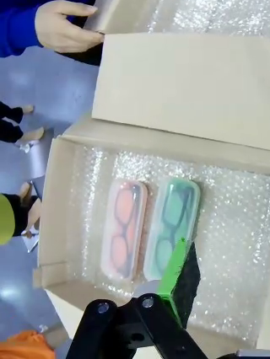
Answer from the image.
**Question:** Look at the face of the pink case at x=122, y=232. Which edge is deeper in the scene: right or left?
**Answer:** Left

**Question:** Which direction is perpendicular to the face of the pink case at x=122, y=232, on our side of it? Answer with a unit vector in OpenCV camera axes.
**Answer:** x=-0.56, y=-0.08, z=-0.83

